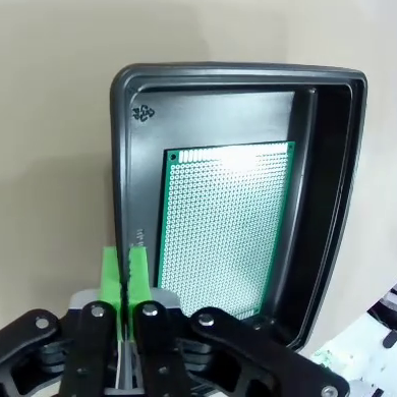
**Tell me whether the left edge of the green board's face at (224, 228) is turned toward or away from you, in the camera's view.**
Toward.

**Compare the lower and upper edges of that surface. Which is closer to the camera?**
Upper.

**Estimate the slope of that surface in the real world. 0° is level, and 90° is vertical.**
8 deg.

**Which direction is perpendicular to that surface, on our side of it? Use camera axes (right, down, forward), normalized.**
[0.46, 0.39, -0.79]

